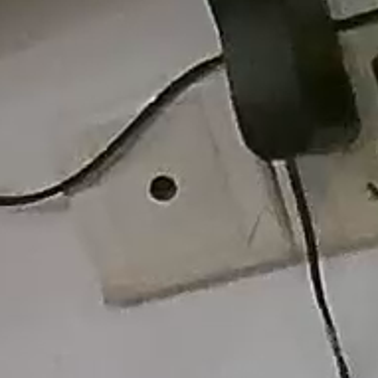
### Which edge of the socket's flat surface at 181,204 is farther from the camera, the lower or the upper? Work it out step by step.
Normal (right, down, forward): [-0.39, 0.16, -0.91]
Result: Lower.

